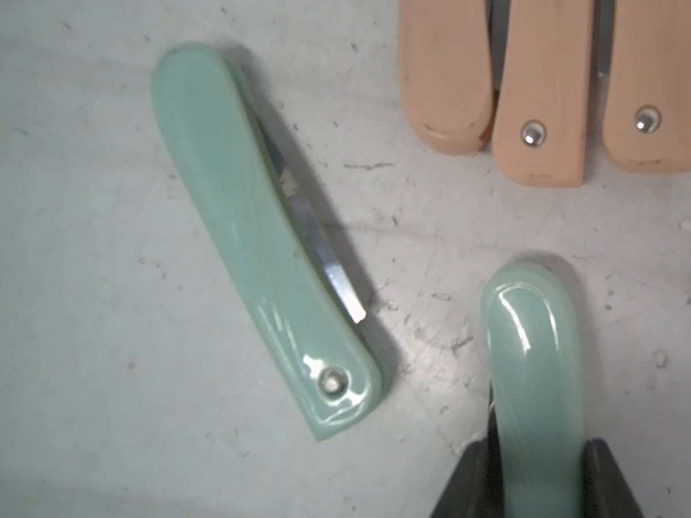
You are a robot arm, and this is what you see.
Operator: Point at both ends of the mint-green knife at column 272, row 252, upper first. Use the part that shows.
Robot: column 170, row 45 and column 356, row 421
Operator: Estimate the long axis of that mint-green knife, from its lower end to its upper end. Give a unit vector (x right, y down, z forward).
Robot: (-0.43, -0.88, 0.20)
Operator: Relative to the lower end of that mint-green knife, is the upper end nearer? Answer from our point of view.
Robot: No.
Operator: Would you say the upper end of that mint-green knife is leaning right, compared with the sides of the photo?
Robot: No.
